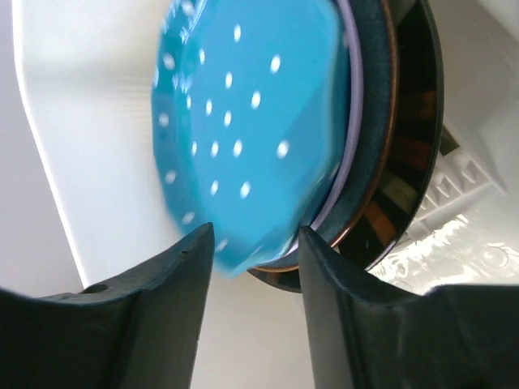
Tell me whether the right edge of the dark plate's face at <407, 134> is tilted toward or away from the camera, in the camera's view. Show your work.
Normal (right, down, forward): [-0.74, 0.20, -0.64]
Result: toward the camera

